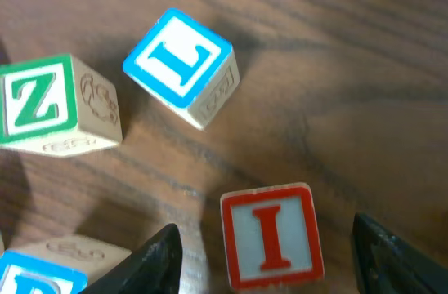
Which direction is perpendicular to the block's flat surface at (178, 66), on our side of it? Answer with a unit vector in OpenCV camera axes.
(-0.13, -0.17, -0.98)
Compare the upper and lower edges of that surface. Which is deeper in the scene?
upper
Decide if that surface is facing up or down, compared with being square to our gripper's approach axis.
up
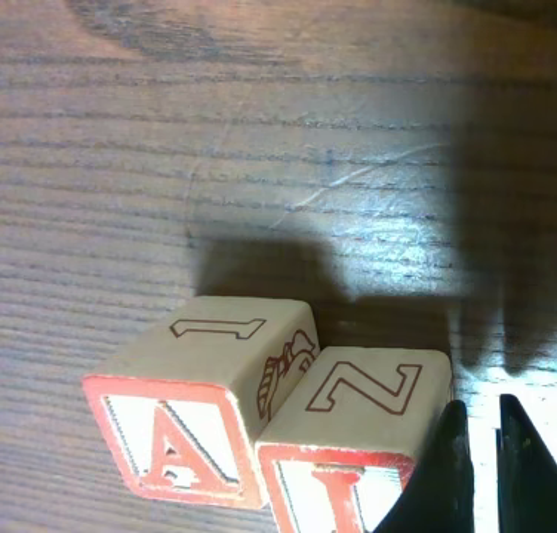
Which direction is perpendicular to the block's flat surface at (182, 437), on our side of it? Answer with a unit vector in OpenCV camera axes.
(-0.47, 0.40, -0.79)
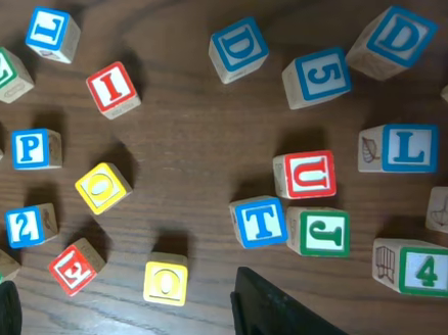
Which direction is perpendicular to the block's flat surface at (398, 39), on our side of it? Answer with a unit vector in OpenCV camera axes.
(0.11, -0.03, -0.99)
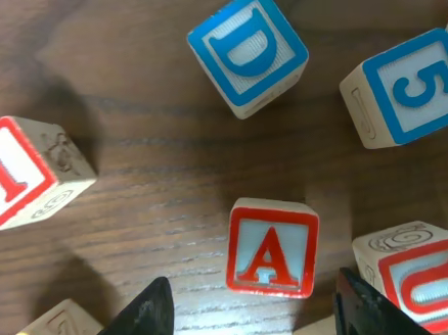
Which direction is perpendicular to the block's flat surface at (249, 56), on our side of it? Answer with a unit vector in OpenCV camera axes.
(-0.11, -0.01, -0.99)
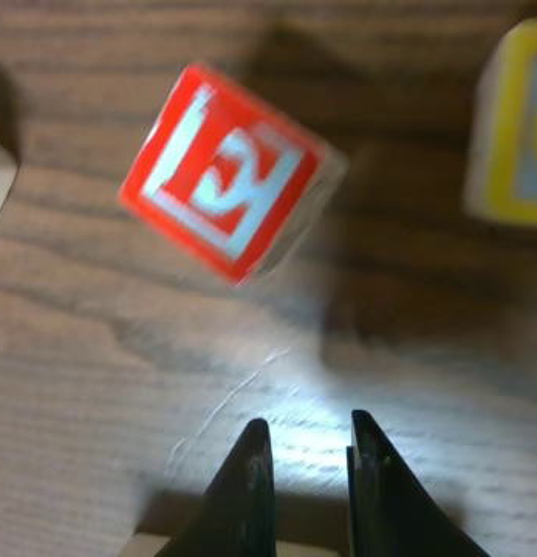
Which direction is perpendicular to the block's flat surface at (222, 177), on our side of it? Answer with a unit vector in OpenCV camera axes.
(-0.27, 0.15, -0.95)
